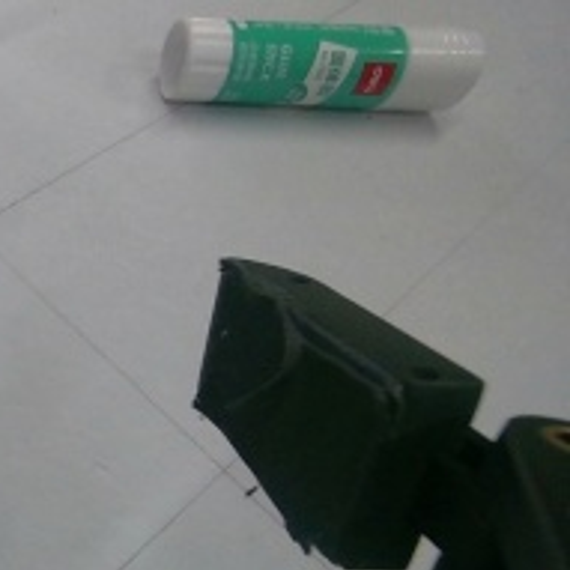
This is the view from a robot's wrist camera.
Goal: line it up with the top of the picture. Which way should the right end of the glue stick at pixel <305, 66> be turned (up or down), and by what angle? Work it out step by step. Ends: right <480, 70>; left <161, 62>
Result: turn it up by 1°
